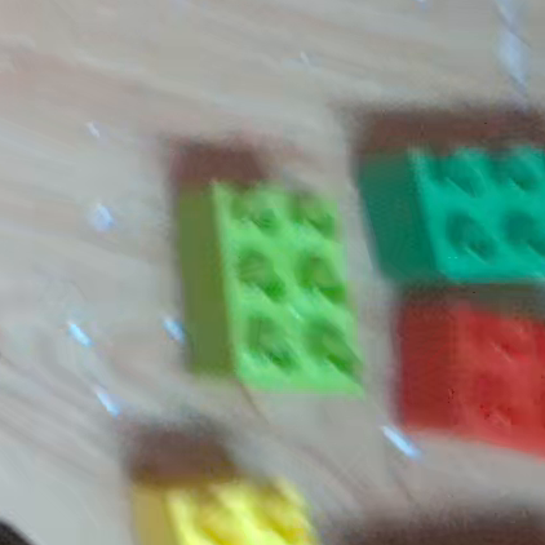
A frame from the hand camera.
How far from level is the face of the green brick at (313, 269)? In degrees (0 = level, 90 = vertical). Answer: 7°
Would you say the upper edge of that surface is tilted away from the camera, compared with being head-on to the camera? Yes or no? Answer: yes
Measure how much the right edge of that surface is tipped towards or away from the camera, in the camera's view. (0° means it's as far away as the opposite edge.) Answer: away from the camera by 35°
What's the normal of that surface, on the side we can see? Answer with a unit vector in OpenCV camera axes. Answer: [0.54, -0.16, -0.83]
